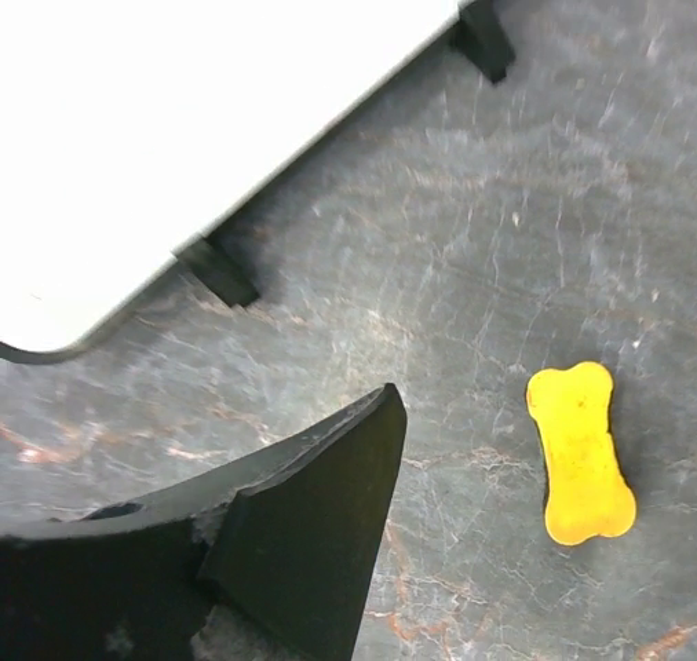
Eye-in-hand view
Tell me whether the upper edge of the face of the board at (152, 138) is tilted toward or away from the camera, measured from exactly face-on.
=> toward
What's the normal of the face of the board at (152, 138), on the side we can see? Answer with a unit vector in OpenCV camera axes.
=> [0.21, 0.39, -0.90]
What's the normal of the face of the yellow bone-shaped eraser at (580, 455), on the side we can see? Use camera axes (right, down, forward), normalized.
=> [-0.32, -0.15, -0.93]
